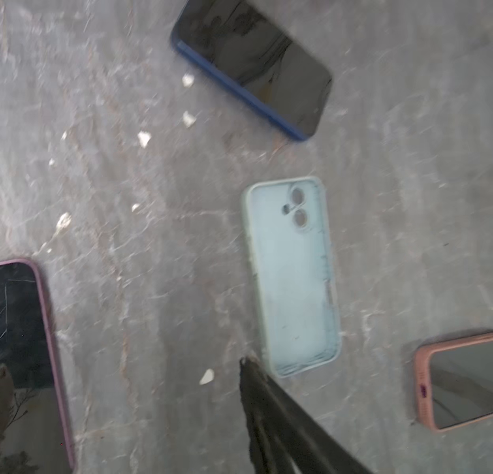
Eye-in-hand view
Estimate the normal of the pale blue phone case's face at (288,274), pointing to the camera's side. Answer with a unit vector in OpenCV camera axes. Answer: x=0.63, y=-0.01, z=-0.77
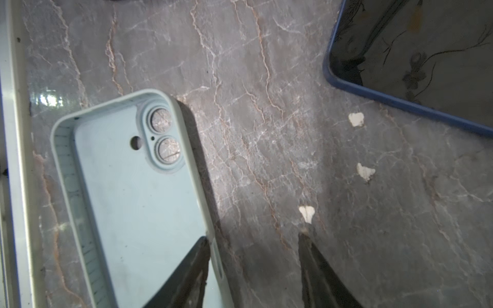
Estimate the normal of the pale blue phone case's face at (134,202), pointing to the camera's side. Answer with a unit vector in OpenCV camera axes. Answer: x=-0.07, y=0.02, z=-1.00
